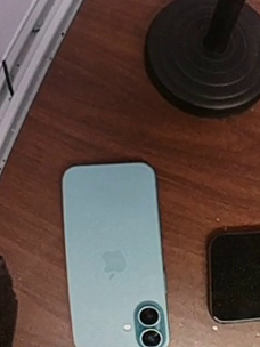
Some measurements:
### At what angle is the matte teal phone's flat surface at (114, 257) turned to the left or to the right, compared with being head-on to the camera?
left by 5°

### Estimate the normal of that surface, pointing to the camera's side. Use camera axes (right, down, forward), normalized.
[-0.04, -0.13, -0.99]

